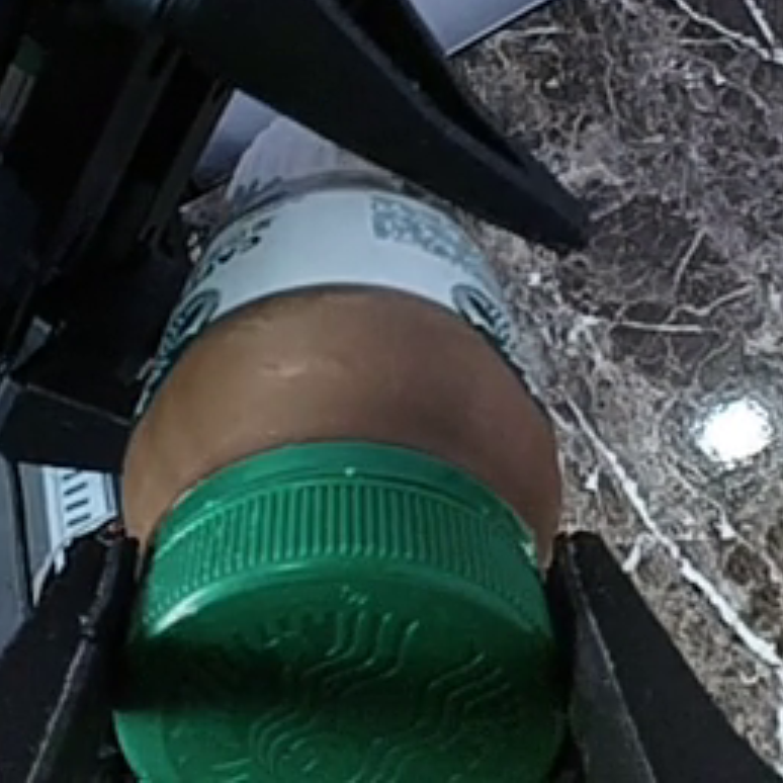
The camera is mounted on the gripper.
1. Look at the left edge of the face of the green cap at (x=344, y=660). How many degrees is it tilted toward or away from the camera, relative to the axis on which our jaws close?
1° toward.
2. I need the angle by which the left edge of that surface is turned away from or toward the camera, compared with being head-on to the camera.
1° toward.
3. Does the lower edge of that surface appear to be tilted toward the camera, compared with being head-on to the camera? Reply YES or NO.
NO
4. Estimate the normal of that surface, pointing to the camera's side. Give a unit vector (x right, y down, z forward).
(0.06, 0.40, -0.92)
